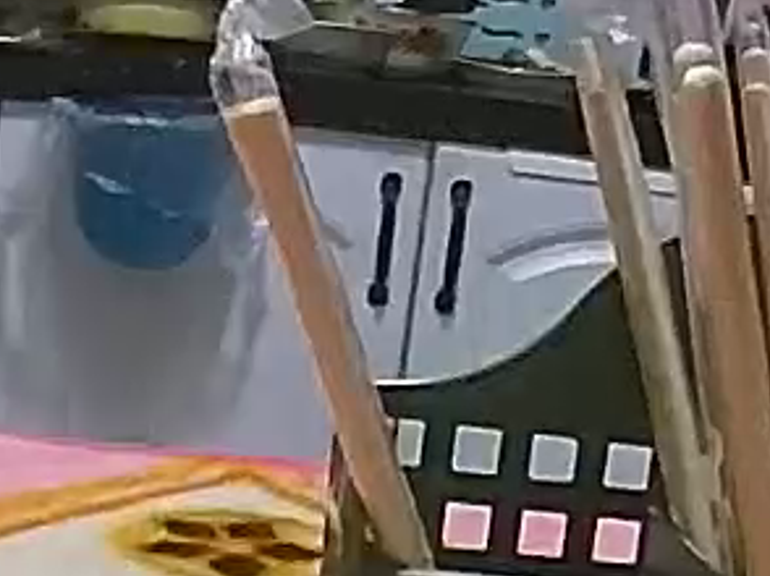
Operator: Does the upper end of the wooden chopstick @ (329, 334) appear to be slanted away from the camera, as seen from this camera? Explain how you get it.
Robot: Ends: upper (249, 93); lower (411, 575)
Axis, lower to upper (right, down, forward): [-0.27, -0.86, -0.44]
Result: no
